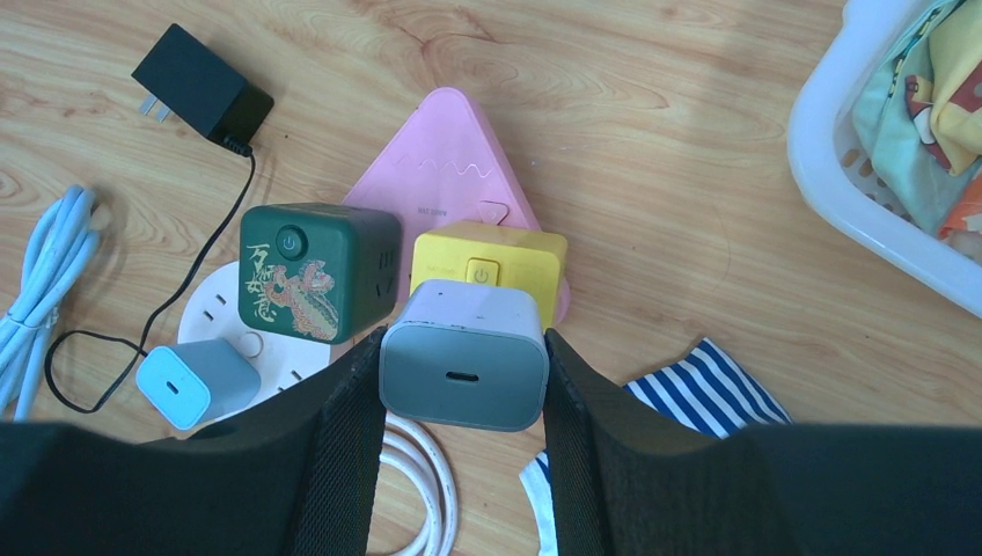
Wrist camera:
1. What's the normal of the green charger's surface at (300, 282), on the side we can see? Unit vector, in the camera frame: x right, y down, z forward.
(-0.21, 0.16, -0.96)
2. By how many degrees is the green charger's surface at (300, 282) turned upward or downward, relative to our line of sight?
Downward by 11°
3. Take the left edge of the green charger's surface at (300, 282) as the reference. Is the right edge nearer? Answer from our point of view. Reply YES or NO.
YES
